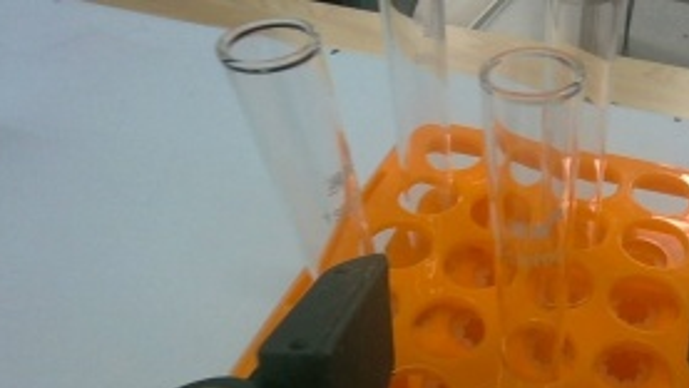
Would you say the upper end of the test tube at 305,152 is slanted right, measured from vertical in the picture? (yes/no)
No
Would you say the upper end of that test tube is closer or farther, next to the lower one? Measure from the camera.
Closer
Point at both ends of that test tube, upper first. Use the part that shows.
258,21 and 346,265
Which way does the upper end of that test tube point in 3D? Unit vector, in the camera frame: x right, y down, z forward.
x=-0.22, y=-0.75, z=-0.63
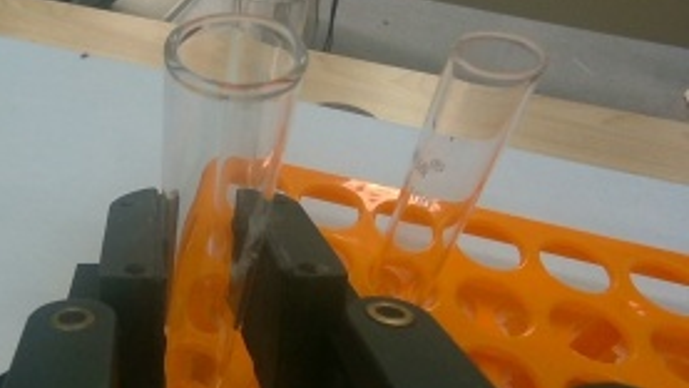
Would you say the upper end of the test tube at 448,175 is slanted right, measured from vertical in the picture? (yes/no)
Yes
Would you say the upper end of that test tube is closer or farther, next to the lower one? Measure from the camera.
Closer
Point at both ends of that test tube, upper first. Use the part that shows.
502,33 and 399,302
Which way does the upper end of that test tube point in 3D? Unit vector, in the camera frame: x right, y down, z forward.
x=0.09, y=-0.65, z=-0.75
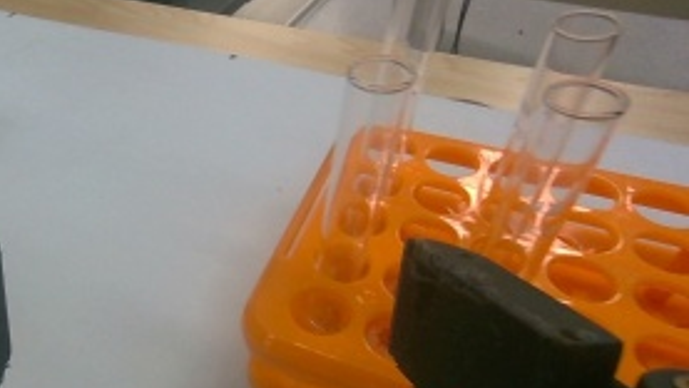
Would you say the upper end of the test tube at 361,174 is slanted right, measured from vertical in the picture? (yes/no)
Yes
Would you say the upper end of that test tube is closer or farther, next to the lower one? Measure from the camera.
Closer
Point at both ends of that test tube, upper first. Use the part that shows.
387,58 and 337,279
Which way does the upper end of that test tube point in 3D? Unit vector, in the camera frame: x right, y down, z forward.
x=0.09, y=-0.59, z=-0.80
